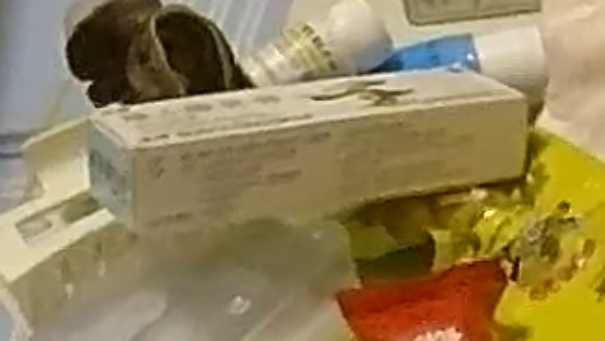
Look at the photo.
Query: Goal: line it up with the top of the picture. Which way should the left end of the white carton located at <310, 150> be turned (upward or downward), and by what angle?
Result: turn it upward by 10 degrees
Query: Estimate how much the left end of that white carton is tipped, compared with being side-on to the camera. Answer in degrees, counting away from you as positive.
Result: -26
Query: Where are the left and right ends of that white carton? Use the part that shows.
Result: <92, 192> and <529, 114>
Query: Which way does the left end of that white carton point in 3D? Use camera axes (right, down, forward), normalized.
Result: (-0.89, 0.17, -0.43)
